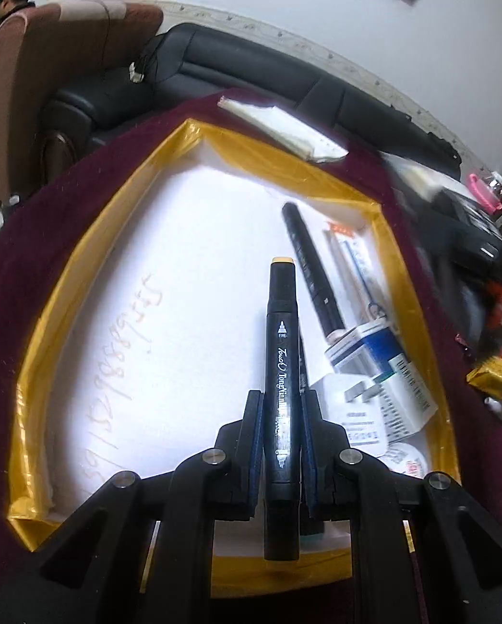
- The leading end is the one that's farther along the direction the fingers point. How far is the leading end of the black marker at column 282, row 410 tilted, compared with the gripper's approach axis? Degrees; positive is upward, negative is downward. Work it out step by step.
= Ends: upper column 282, row 257; lower column 282, row 560
Axis, lower to upper (right, down, forward): [0.05, -0.84, 0.53]
Fingers: [0.08, -0.22, 0.97]
Result: 45
